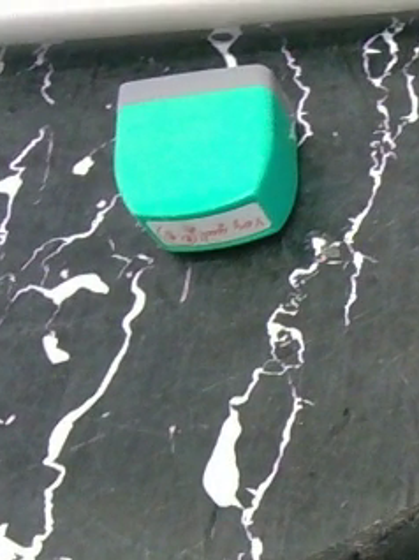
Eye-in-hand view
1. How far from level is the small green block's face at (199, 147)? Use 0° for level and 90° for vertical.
6°.
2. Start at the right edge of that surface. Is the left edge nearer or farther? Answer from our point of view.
Farther.
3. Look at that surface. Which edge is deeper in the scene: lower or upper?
Upper.
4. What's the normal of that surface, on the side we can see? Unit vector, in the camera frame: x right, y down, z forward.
x=-0.44, y=-0.50, z=-0.75
